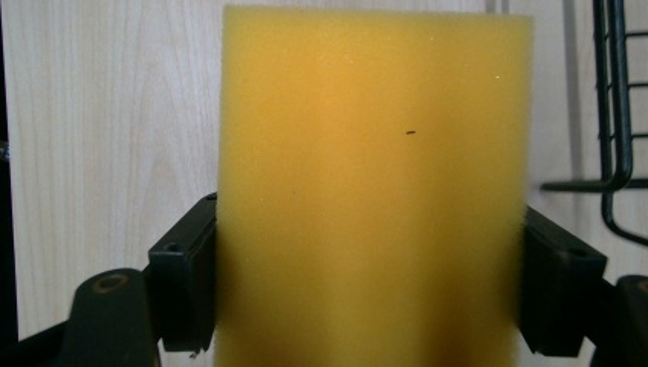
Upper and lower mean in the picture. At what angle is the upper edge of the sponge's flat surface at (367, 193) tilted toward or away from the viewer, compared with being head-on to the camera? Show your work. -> Normal (right, down, forward): (0.03, 0.09, -1.00)
Result: 7 degrees toward
